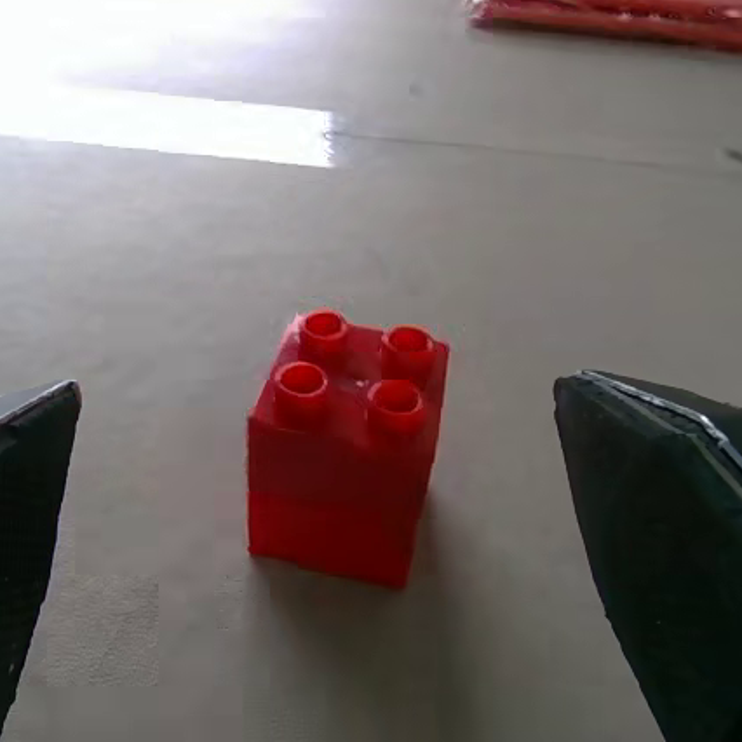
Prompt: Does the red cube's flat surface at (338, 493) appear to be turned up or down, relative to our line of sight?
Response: down

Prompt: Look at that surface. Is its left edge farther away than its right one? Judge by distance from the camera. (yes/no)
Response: yes

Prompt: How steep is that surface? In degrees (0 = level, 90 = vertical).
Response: 86°

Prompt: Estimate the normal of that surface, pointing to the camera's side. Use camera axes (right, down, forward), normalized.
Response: (-0.15, 0.59, -0.79)

